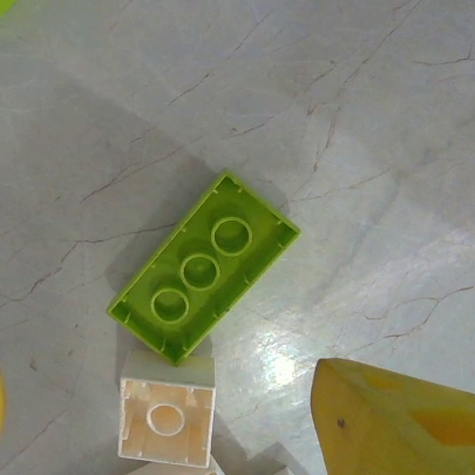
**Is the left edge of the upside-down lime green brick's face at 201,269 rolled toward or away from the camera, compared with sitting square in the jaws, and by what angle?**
5 degrees away

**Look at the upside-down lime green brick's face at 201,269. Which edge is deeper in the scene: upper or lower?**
Lower

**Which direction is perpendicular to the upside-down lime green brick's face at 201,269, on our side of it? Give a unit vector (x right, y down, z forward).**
[0.09, 0.31, -0.95]

